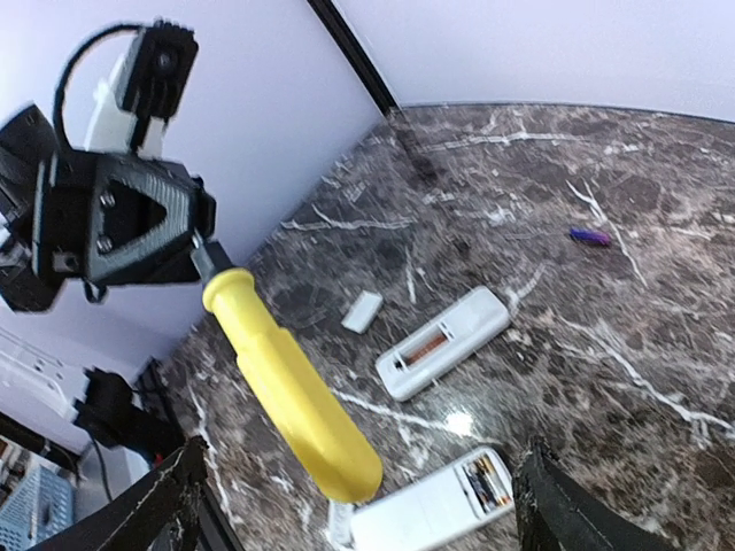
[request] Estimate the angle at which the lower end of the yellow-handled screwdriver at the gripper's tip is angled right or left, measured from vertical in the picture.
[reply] 32 degrees right
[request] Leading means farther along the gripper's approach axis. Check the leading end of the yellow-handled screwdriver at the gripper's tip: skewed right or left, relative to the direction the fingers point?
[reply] Left
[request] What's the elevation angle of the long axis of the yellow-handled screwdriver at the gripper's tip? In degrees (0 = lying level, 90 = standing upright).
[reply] 28 degrees
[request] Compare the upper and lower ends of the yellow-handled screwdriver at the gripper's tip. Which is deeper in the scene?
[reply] The upper end
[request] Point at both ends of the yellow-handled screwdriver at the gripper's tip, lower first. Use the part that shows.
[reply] [368, 499] and [200, 234]
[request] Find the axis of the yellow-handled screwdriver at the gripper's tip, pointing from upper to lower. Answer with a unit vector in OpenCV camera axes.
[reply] (0.58, 0.72, -0.38)
